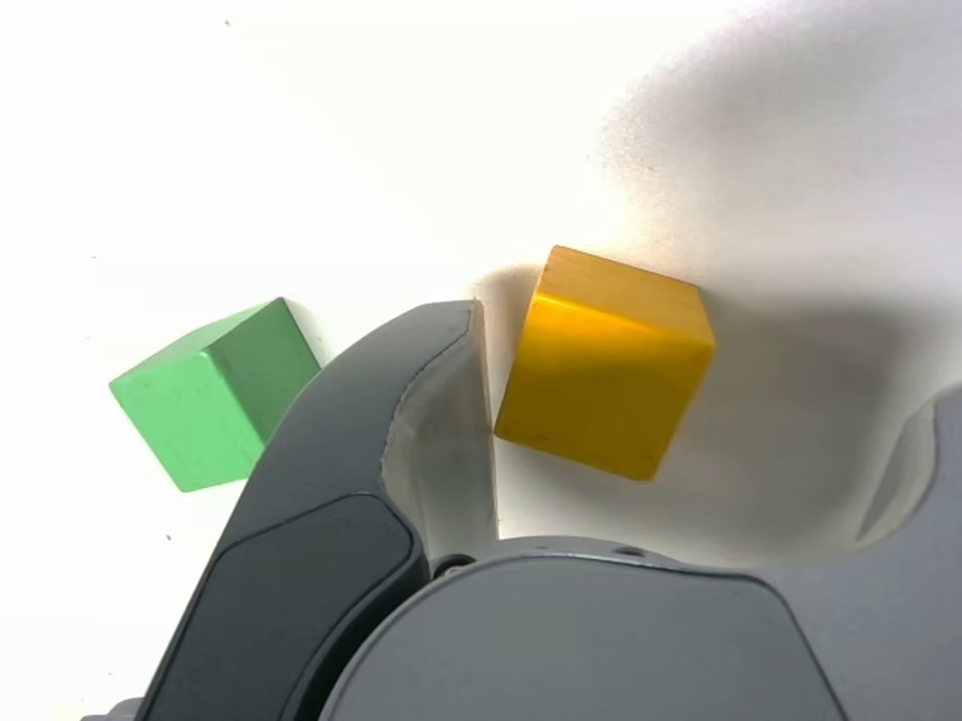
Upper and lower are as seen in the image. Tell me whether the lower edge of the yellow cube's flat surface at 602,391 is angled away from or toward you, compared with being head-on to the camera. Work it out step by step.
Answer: Normal (right, down, forward): (-0.24, 0.37, -0.90)
Result: Away
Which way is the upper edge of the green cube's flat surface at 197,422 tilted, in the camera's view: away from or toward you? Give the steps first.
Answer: Normal (right, down, forward): (-0.19, 0.42, -0.89)
Result: Toward
